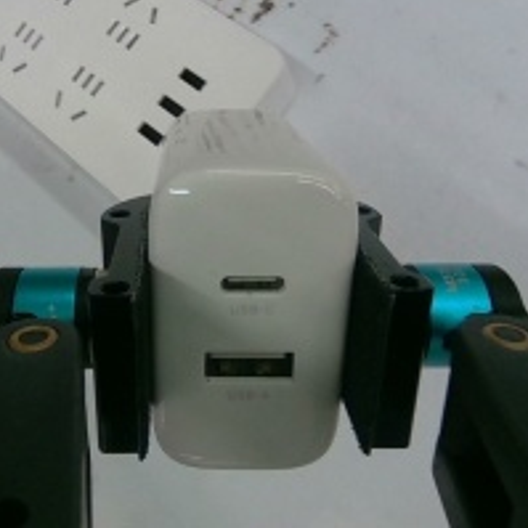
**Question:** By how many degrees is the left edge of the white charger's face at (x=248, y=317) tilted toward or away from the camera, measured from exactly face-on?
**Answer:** 6 degrees toward

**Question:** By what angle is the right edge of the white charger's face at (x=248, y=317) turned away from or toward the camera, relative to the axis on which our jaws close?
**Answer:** 1 degree toward

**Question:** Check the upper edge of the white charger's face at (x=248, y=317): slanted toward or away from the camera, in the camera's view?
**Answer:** toward

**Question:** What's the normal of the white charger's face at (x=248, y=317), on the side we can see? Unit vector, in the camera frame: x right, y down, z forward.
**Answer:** x=0.13, y=0.38, z=-0.92

